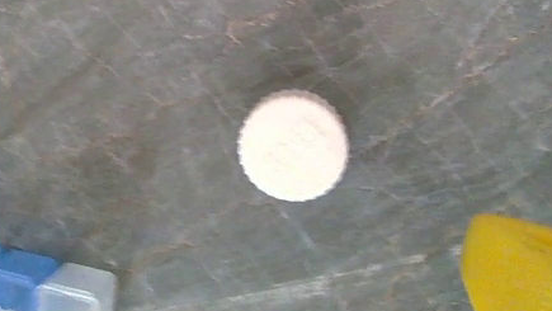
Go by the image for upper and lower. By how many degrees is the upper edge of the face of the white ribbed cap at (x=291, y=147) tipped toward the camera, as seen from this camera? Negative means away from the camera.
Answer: 16
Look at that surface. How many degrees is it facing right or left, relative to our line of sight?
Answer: 7 degrees left
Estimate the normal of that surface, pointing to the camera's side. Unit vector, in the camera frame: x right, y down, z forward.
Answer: (-0.15, 0.29, -0.95)
